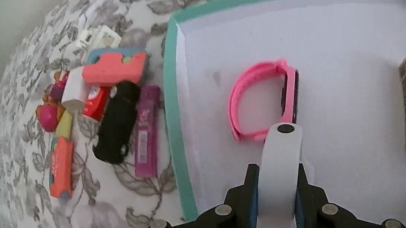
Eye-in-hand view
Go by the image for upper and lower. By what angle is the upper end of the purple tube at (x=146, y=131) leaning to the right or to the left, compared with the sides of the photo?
2° right.
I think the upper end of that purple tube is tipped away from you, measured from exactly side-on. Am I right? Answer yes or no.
Yes.
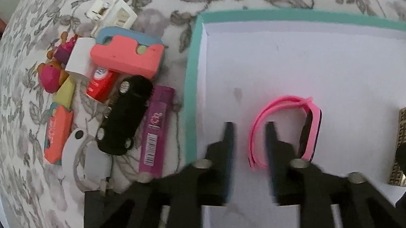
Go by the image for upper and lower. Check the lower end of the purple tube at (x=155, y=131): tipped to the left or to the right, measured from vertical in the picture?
Left.
